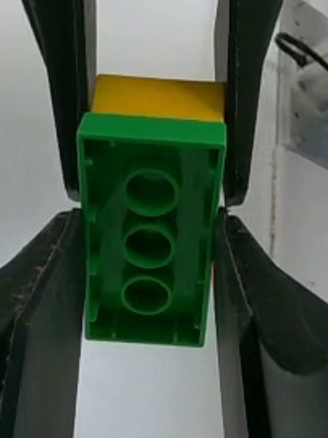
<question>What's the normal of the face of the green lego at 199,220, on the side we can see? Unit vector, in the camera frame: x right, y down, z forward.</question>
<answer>(-0.07, 0.57, -0.82)</answer>
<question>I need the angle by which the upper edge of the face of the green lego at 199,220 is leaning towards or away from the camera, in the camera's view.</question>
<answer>35 degrees towards the camera</answer>
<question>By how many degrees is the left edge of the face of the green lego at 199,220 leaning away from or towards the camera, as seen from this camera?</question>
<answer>2 degrees away from the camera</answer>
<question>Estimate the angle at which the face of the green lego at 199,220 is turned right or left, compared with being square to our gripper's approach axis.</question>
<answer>4 degrees left</answer>
